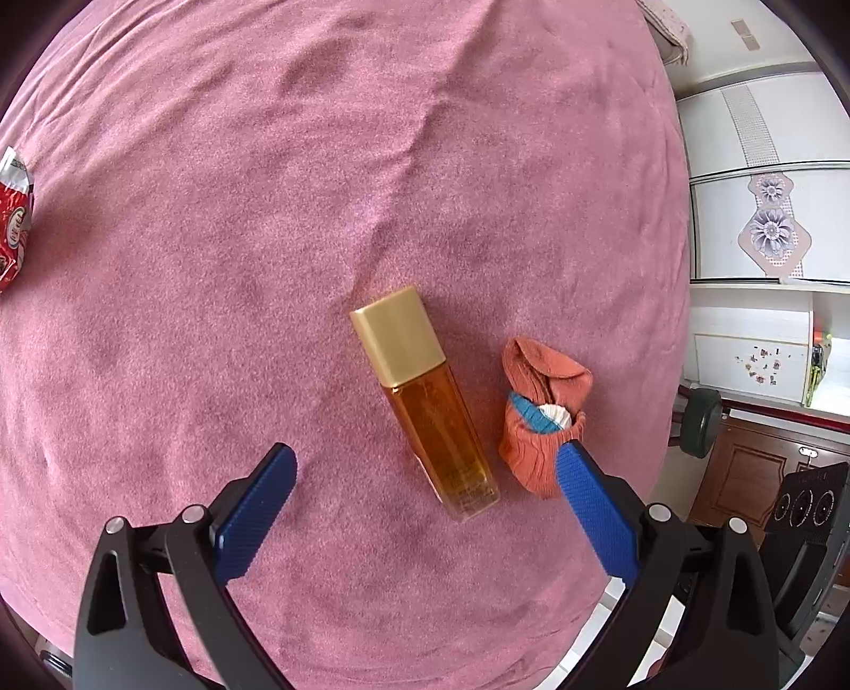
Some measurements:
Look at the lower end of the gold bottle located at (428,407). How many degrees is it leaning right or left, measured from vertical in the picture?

right by 26°

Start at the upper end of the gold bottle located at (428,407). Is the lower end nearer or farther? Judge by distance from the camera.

farther

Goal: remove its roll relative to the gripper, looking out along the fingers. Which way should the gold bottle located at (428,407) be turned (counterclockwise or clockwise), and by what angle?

turn it clockwise by 24°

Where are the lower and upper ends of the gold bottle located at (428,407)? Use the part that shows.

(479,513) and (378,299)

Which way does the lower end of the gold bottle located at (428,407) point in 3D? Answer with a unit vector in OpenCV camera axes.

(0.39, 0.89, 0.25)

